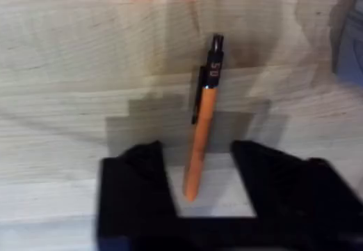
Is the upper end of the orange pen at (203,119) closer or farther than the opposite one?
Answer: Closer.
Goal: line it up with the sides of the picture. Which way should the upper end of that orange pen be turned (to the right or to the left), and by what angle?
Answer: Turn it 10° left.
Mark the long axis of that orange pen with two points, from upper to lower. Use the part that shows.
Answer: (217,34) and (189,200)
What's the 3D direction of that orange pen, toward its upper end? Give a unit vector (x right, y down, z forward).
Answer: (0.10, -0.85, -0.52)
